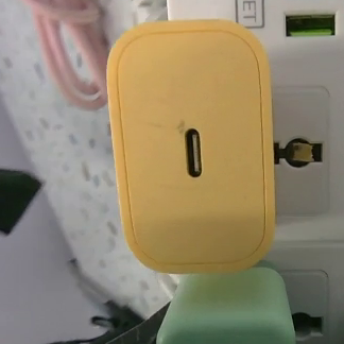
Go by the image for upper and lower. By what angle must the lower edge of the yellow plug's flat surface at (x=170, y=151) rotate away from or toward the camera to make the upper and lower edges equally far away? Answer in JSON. {"turn": "toward", "degrees": 1}
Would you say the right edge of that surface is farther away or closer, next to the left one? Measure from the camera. Closer.
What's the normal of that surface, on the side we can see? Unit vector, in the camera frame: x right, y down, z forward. (-0.15, 0.06, -0.99)
